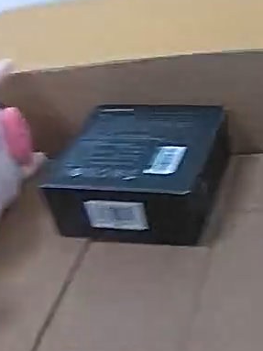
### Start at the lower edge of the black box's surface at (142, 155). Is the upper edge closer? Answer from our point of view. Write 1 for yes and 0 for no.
0

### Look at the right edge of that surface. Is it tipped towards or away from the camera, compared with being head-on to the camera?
Towards.

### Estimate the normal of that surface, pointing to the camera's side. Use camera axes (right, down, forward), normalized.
x=-0.20, y=-0.79, z=-0.58

